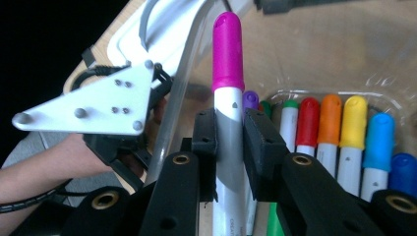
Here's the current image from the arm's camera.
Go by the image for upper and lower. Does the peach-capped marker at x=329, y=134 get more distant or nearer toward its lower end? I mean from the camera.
nearer

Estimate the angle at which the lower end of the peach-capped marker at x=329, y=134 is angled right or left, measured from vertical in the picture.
left by 5°

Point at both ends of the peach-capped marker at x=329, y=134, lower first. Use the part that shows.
x=325, y=175 and x=332, y=94

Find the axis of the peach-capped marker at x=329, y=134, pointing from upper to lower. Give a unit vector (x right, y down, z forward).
x=-0.20, y=0.96, z=-0.20

